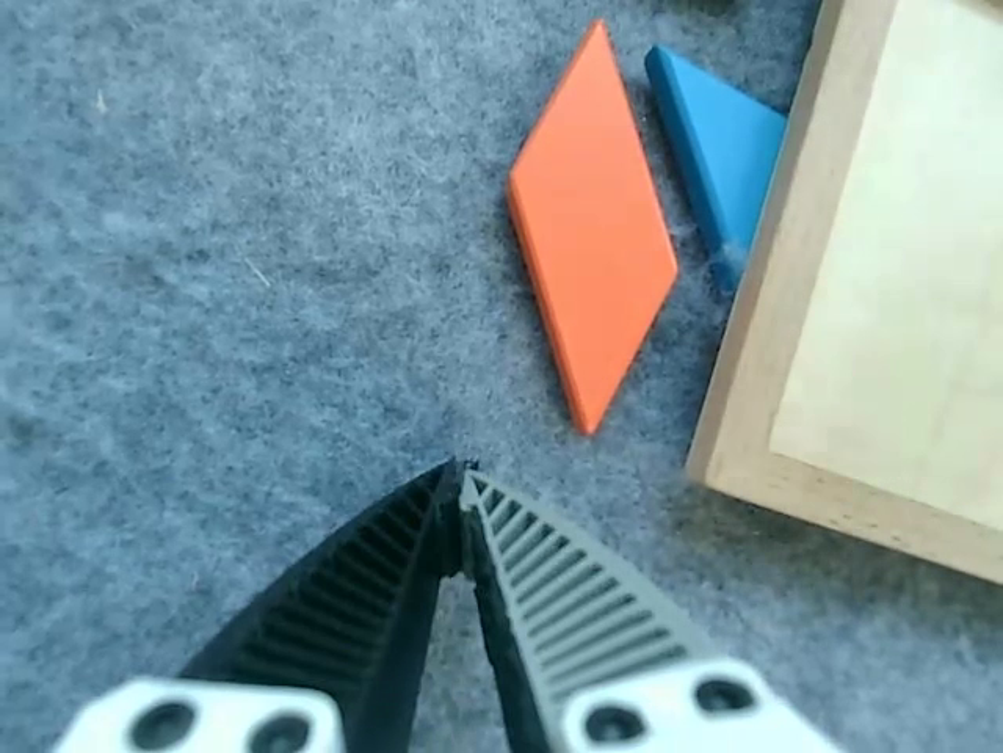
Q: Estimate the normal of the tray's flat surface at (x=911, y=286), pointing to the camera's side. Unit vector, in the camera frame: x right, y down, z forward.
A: x=0.02, y=-0.07, z=-1.00
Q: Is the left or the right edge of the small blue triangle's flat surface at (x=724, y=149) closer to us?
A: The left edge.
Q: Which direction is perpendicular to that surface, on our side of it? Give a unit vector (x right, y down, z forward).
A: x=0.18, y=-0.02, z=-0.98
